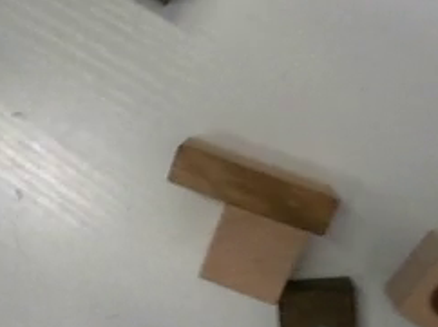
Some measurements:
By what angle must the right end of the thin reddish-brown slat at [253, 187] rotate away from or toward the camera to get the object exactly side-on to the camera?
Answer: turn it away from the camera by 2 degrees
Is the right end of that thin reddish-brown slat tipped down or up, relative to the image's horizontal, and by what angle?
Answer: down by 20 degrees
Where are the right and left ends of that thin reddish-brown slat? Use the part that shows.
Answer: [335, 216] and [173, 158]
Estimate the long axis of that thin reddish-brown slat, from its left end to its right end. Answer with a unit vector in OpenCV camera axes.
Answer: [0.93, 0.34, -0.09]
